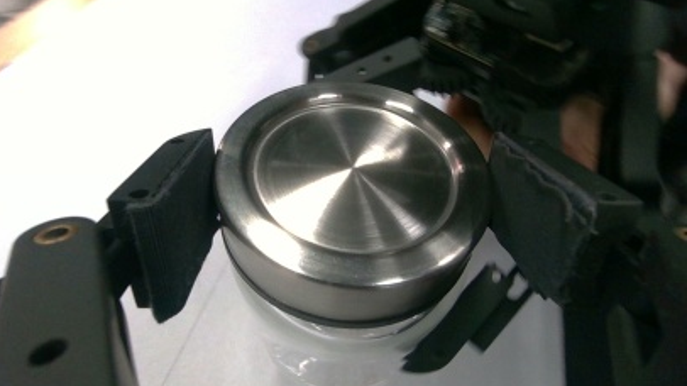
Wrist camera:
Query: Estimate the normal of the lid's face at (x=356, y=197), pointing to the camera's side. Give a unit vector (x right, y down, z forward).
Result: (0.07, -0.55, -0.83)
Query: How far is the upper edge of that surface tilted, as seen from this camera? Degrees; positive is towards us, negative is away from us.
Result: -33
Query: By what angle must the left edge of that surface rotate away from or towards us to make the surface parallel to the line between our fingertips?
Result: Turn it away from us by 2 degrees.
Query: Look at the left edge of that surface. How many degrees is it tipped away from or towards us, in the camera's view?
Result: Towards by 7 degrees.
